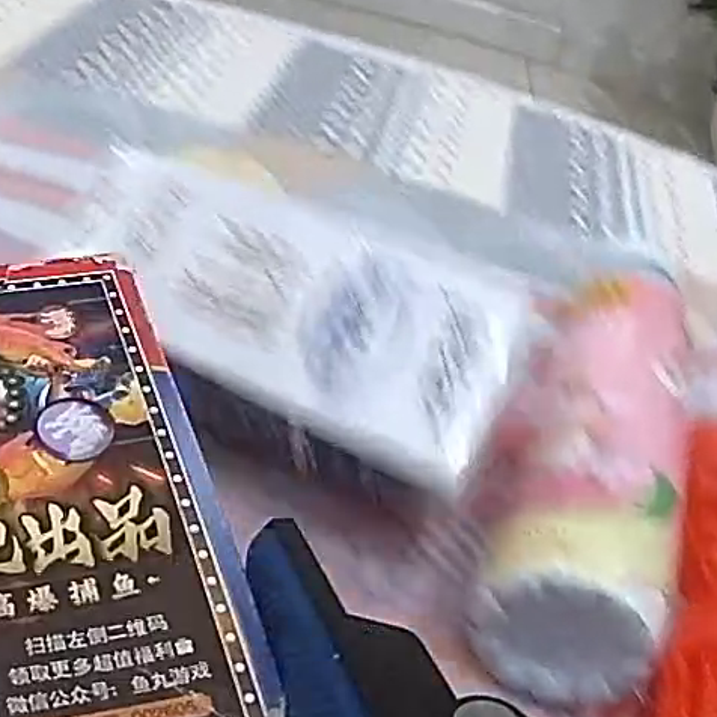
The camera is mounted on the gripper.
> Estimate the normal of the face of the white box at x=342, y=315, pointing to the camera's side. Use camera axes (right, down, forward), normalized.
[-0.11, -0.42, -0.90]
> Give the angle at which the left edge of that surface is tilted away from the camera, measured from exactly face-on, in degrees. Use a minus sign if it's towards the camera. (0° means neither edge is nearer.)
8
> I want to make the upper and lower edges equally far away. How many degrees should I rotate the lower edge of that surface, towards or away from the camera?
Turn it 28° away from the camera.
